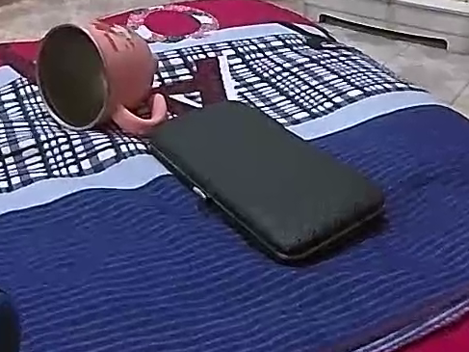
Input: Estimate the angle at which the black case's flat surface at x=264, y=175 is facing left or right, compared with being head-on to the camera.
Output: 1 degree left
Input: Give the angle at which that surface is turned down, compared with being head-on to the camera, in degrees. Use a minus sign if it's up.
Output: -54
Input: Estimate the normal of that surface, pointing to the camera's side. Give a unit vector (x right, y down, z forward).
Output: (-0.03, -0.80, -0.59)
